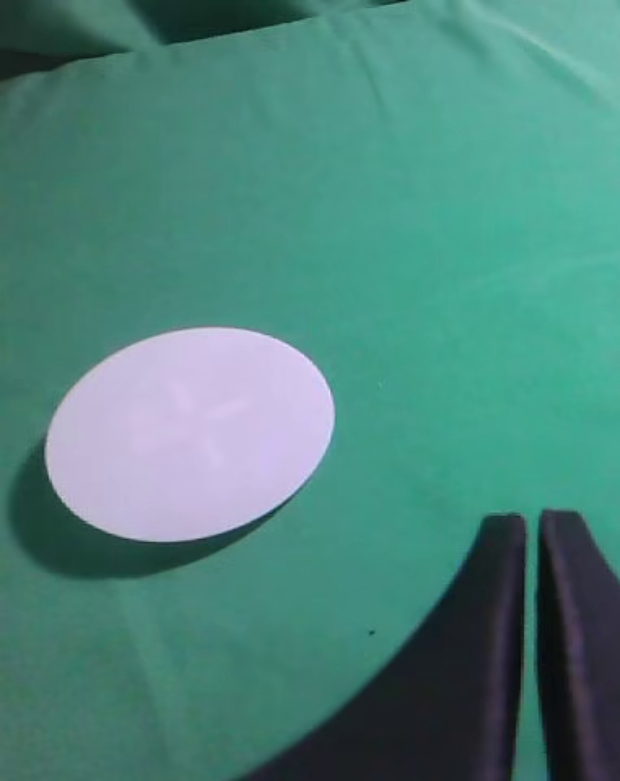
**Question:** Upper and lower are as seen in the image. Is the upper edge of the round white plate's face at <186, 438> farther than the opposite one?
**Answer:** Yes

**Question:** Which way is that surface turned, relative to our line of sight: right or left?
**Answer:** Left

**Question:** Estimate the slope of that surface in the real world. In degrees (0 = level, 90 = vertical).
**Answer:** 6°

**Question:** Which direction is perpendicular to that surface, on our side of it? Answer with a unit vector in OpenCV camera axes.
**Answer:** x=-0.13, y=-0.64, z=-0.75

